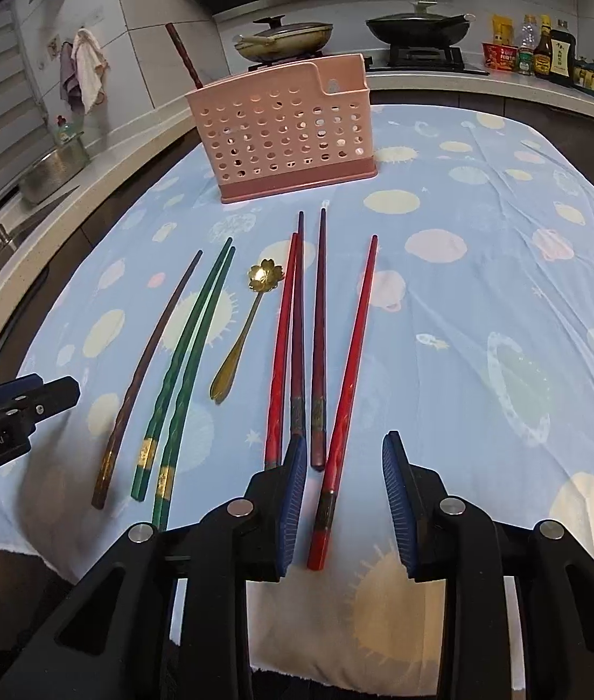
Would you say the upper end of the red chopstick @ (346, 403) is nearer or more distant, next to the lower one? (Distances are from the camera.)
more distant
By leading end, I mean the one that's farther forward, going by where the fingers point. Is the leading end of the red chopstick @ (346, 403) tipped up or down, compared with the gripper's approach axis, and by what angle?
42 degrees up
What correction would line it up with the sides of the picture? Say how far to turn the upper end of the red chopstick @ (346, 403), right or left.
turn it 10 degrees left
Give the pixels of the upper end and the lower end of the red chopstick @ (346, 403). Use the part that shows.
(375, 235) and (314, 570)
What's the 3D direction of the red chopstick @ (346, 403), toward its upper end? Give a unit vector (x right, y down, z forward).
[0.24, -0.80, 0.54]
